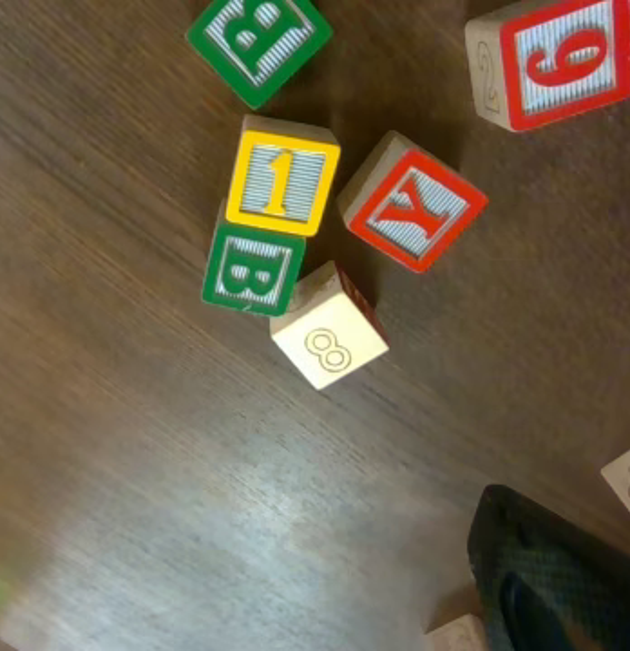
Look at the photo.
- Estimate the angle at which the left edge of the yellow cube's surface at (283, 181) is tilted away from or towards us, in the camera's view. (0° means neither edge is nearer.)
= towards by 4 degrees
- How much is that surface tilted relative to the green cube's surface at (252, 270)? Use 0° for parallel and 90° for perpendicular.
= 3 degrees
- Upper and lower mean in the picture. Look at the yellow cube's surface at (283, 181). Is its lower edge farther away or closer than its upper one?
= farther away
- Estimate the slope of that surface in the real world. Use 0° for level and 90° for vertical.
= 1 degree
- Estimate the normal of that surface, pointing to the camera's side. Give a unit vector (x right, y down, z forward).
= x=0.10, y=0.46, z=-0.88
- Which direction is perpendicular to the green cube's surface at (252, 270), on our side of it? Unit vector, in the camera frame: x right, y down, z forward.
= x=0.04, y=0.47, z=-0.88
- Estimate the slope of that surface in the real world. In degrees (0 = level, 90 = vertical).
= 2 degrees
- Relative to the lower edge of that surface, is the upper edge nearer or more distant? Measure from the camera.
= nearer
